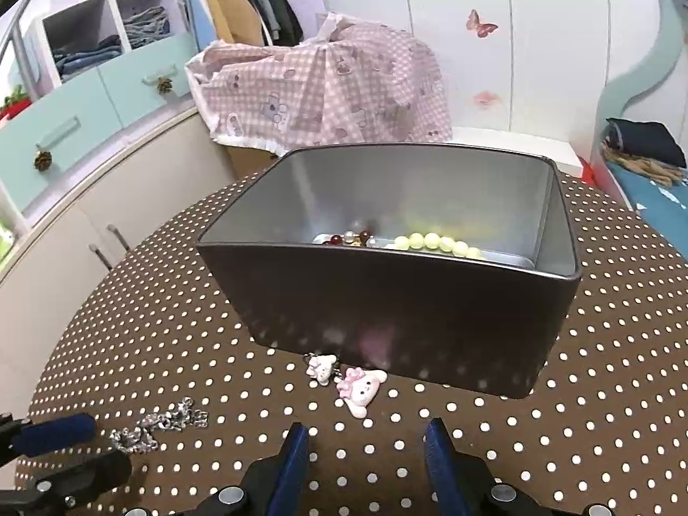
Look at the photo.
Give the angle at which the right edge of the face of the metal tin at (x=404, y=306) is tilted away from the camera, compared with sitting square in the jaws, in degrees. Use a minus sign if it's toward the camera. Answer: -19
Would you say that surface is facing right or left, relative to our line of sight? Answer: left
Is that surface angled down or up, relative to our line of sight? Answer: down
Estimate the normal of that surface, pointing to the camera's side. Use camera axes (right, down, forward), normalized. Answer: x=-0.36, y=0.63, z=-0.69
